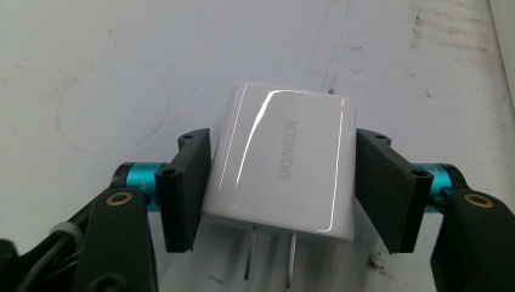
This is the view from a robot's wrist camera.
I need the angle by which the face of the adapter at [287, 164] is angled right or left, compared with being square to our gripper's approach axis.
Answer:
0°
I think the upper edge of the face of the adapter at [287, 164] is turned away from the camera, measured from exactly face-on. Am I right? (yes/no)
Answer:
yes
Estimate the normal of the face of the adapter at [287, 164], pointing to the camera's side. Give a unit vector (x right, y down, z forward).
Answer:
(0.00, -0.38, -0.93)
